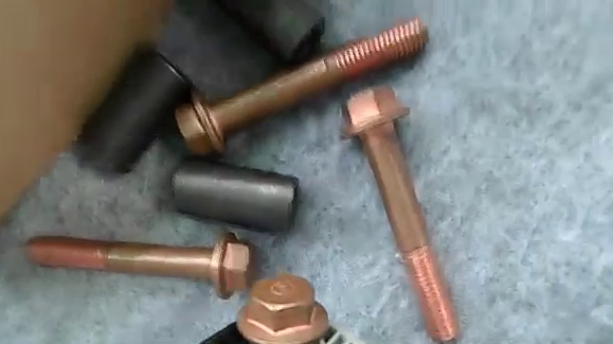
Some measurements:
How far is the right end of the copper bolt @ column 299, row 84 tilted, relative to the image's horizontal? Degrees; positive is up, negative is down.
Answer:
24
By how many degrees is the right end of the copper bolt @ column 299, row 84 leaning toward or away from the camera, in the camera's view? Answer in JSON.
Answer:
{"direction": "away", "degrees": 6}
